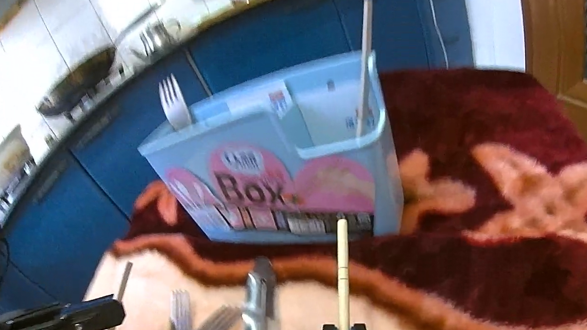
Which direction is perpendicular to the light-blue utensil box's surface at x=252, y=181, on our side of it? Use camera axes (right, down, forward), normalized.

(-0.34, 0.58, -0.74)

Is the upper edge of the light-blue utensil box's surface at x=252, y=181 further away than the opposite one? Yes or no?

no

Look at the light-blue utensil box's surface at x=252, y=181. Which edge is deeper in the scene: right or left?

the left edge

